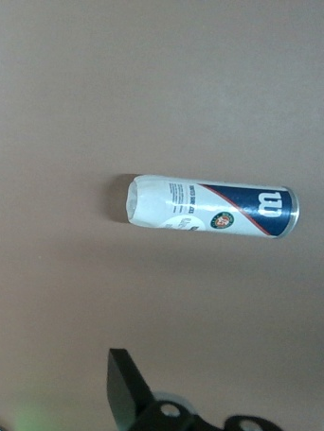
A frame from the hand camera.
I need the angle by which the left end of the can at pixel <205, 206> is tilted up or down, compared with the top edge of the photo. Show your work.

Ends: left <126, 198>; right <298, 216>
Result: up by 6°

